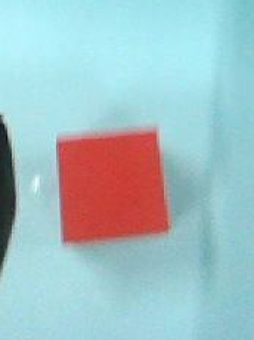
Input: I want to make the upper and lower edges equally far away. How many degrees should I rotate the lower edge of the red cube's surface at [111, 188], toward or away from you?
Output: turn it 7 deg away from me
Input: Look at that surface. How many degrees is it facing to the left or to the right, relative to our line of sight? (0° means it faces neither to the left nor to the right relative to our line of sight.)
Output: 1 deg right
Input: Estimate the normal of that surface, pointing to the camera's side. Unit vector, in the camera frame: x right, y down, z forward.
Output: (0.03, -0.14, -0.99)
